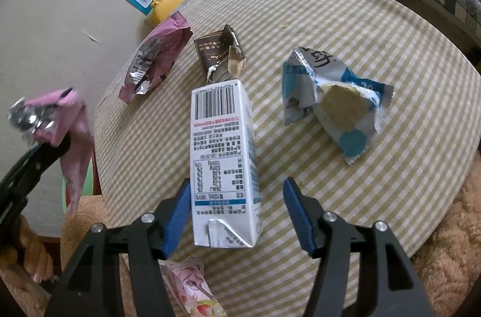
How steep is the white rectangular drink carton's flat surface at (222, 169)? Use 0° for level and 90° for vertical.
10 deg
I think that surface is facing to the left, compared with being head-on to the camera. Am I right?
yes
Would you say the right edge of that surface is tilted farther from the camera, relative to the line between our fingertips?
no
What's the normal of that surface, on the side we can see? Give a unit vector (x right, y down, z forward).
[-0.24, -0.16, -0.96]
